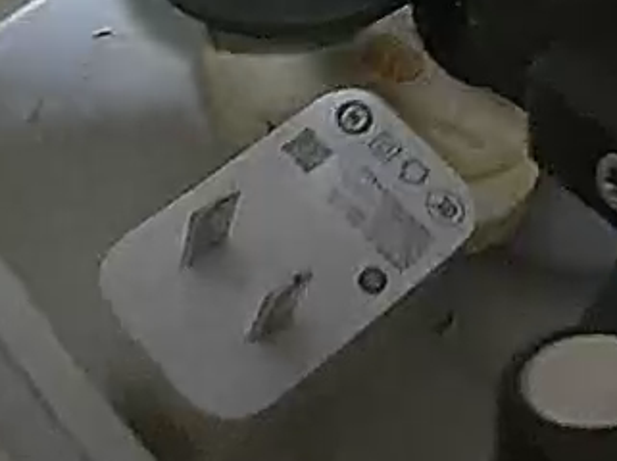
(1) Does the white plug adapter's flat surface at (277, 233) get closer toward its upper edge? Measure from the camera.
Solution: no
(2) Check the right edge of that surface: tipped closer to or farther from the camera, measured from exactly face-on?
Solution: farther from the camera
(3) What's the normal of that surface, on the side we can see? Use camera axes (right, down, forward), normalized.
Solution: x=0.19, y=-0.33, z=-0.92
